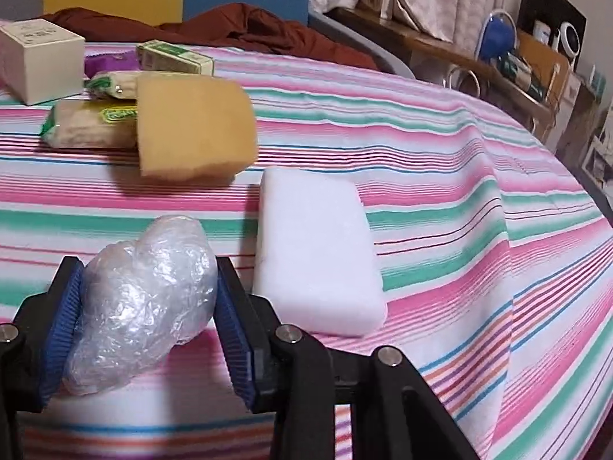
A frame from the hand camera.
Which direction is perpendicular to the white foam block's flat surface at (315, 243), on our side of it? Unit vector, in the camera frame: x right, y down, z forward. x=0.32, y=-0.72, z=-0.62
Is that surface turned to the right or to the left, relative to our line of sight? Right
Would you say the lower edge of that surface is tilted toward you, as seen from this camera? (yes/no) Yes
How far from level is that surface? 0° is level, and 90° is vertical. 0 degrees
